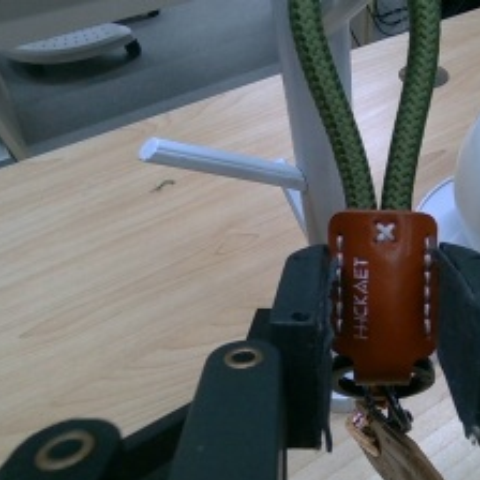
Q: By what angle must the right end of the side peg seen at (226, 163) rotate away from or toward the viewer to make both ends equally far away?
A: Turn it 32 degrees toward the viewer
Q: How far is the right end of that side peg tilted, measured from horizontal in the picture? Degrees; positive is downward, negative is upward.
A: 10
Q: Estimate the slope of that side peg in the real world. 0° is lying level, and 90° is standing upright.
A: 34 degrees
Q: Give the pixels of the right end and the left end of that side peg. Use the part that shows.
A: (307, 177) and (138, 148)
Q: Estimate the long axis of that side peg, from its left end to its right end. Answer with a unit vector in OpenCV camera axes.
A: x=0.83, y=0.03, z=0.55
